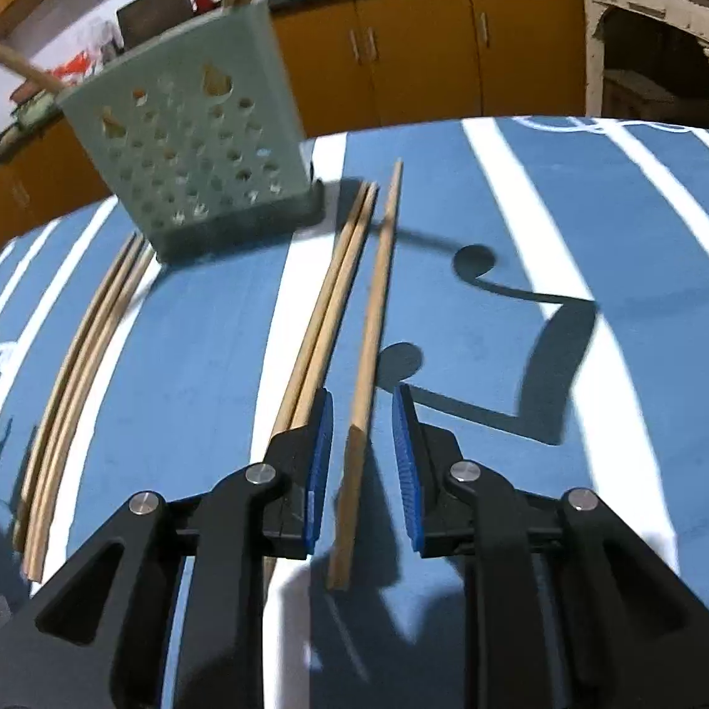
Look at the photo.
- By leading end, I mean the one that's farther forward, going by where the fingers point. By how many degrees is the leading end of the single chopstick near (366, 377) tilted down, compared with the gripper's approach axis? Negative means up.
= -35
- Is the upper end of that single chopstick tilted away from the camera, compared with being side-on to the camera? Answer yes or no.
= yes
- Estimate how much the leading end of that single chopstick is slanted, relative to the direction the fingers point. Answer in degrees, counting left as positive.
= -9
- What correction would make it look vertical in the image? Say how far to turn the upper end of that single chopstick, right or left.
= turn it 8 degrees left
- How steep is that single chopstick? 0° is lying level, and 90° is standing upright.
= 0 degrees
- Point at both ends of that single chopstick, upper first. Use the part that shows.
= (396, 160) and (333, 591)
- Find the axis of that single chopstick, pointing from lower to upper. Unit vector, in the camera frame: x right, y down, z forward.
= [0.14, -0.84, 0.53]
